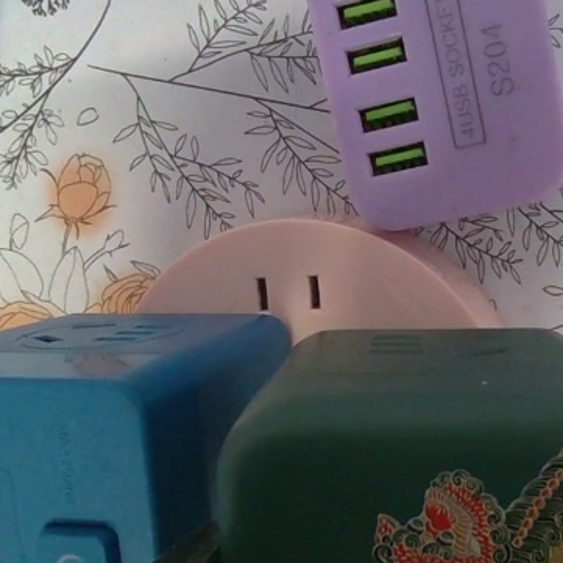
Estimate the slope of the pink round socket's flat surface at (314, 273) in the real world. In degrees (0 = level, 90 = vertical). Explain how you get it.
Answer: Normal (right, down, forward): (-0.34, 0.17, -0.93)
Up: (-0.38, 0.12, -0.92)
Result: 4°
